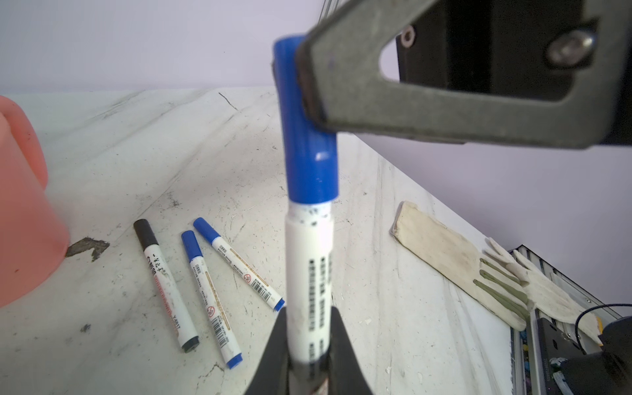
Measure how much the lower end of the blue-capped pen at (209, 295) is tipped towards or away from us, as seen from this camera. Towards by 22°.
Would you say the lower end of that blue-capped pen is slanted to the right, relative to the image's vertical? Yep.
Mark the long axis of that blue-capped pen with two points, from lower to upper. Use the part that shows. (235, 366) and (186, 231)
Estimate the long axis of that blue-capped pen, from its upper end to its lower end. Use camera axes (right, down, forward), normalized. x=0.57, y=0.70, z=-0.44
